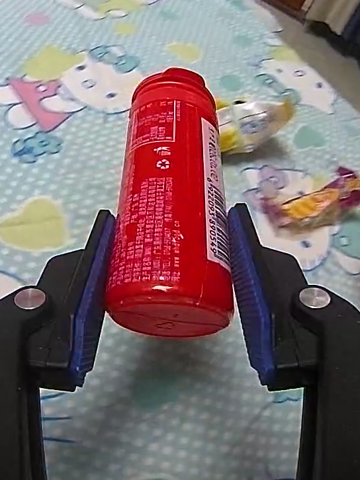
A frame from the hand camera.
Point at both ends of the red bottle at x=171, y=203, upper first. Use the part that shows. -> x=177, y=67 and x=165, y=338
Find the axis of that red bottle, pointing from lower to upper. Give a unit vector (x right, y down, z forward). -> [0.02, -0.83, 0.55]
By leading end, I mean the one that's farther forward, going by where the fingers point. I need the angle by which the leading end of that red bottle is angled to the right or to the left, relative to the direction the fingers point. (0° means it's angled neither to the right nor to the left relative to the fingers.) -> right by 3°
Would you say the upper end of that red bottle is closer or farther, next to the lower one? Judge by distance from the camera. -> farther
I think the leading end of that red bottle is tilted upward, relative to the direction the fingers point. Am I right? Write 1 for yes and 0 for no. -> 1
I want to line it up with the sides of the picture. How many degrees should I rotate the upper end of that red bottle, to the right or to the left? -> turn it left by 3°
